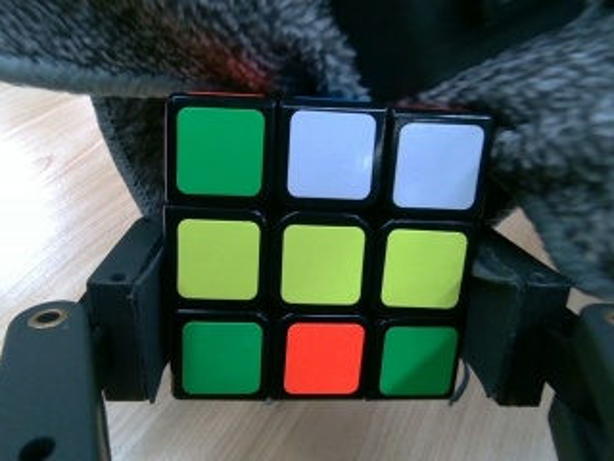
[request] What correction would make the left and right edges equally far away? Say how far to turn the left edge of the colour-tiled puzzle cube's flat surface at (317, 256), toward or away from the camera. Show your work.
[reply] Normal (right, down, forward): (0.08, 0.18, -0.98)
Result: turn it away from the camera by 6°
